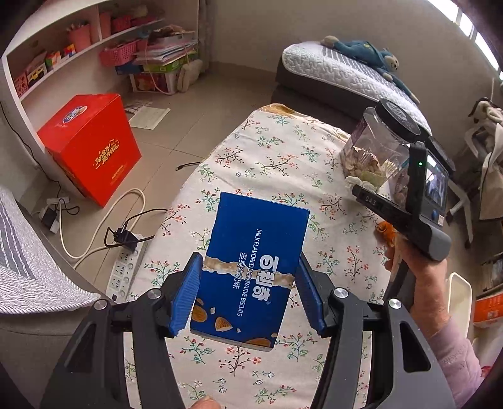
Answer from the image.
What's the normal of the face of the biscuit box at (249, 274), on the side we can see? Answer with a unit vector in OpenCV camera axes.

(-0.03, -0.22, -0.98)

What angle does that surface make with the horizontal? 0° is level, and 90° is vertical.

19°

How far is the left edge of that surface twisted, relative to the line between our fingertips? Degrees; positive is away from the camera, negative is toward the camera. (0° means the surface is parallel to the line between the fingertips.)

4

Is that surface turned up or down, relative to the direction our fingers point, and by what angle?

up by 27°

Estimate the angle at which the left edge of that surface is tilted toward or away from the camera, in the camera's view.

away by 2°

